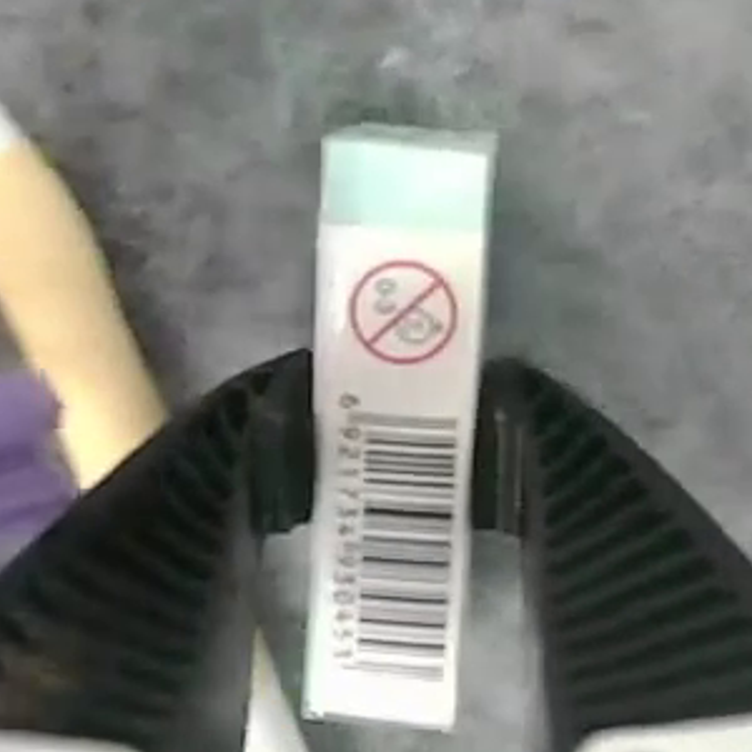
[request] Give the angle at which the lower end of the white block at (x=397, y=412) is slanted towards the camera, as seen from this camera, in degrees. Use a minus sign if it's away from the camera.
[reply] -21
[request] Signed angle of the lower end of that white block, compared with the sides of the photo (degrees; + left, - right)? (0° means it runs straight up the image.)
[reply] 3
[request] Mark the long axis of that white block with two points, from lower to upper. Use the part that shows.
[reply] (x=380, y=726) and (x=412, y=128)
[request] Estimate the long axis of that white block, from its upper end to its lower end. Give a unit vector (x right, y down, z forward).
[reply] (-0.04, 0.95, 0.31)
